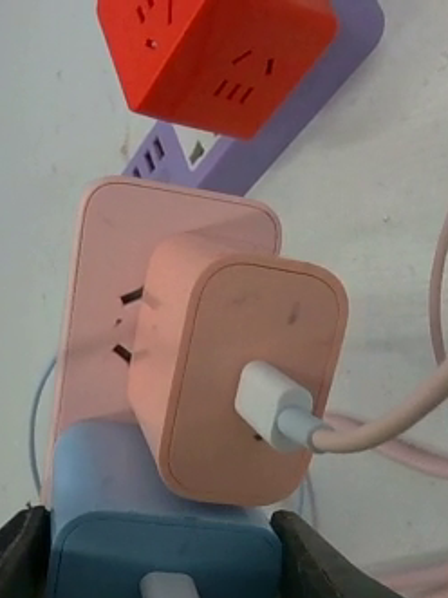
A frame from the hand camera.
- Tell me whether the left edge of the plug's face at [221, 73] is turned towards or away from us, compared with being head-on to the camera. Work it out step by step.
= Normal (right, down, forward): x=0.30, y=0.84, z=-0.45
Result: Towards.
